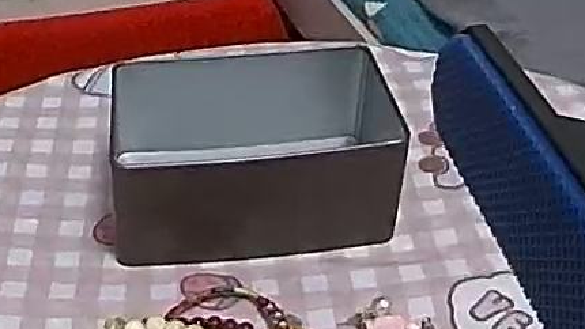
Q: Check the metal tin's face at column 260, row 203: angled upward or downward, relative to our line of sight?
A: Down.
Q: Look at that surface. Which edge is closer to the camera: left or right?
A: Left.
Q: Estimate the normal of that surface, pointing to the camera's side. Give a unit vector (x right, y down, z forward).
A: [0.18, 0.62, -0.77]
